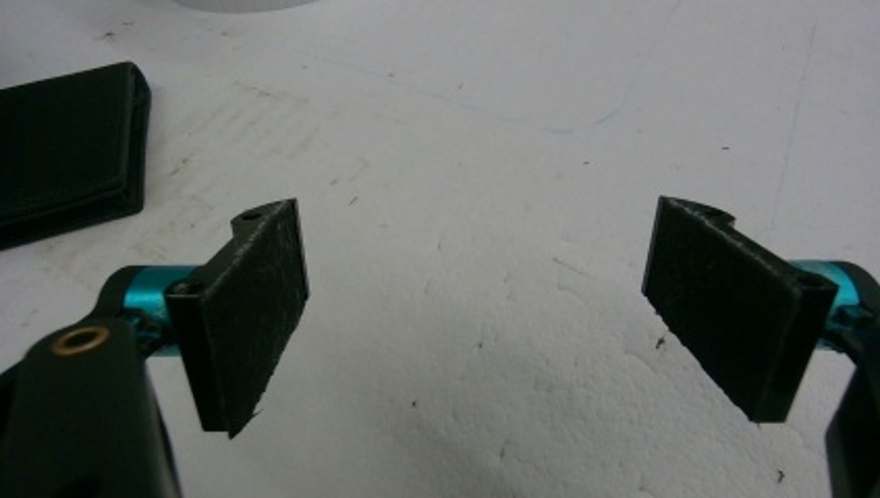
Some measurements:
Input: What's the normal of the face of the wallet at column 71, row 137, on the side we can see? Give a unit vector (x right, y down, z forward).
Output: x=-0.05, y=-0.55, z=-0.83
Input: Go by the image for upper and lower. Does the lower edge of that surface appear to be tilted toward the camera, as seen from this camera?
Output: Yes
